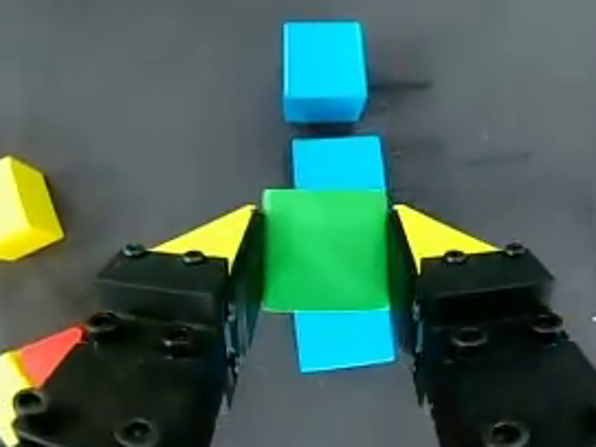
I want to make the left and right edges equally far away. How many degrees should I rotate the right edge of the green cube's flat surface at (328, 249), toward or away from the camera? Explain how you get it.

Normal (right, down, forward): (0.01, -0.09, -1.00)
Result: Turn it toward the camera by 4°.

